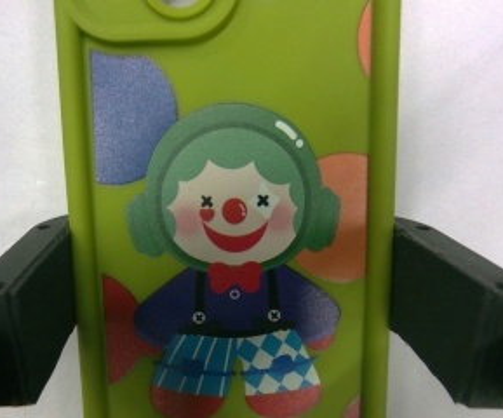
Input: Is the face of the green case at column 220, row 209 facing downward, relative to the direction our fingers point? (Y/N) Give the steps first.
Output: Normal (right, down, forward): x=0.14, y=0.13, z=-0.98
Fingers: x=-0.14, y=-0.30, z=0.94
Result: N
